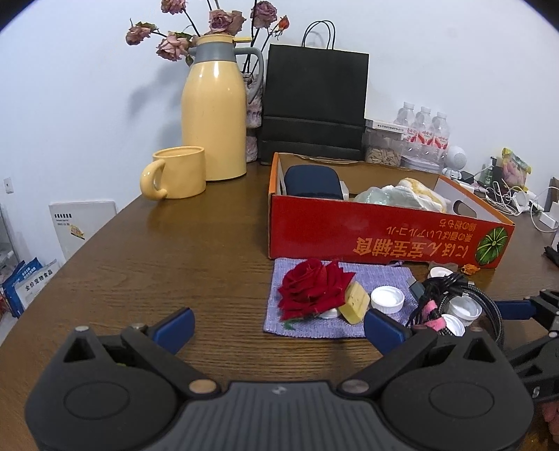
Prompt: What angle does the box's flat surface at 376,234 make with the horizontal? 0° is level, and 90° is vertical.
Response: 88°

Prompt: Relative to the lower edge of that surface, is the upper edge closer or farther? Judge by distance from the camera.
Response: closer

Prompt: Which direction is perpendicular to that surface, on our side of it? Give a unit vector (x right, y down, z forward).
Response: (-0.01, 0.47, -0.88)

